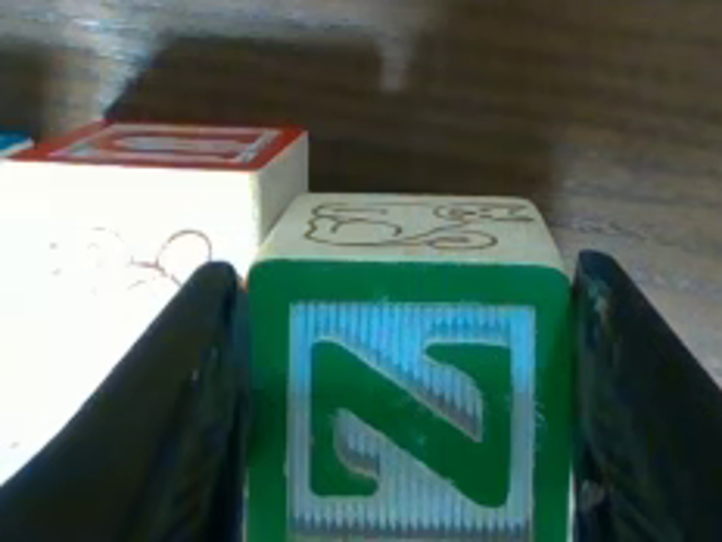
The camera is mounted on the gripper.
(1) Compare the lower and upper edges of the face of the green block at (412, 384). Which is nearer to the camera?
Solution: The upper edge.
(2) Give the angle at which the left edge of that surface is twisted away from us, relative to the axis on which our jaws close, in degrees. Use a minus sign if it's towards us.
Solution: -1
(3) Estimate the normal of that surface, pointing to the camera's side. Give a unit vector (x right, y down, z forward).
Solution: [-0.02, 0.15, -0.99]
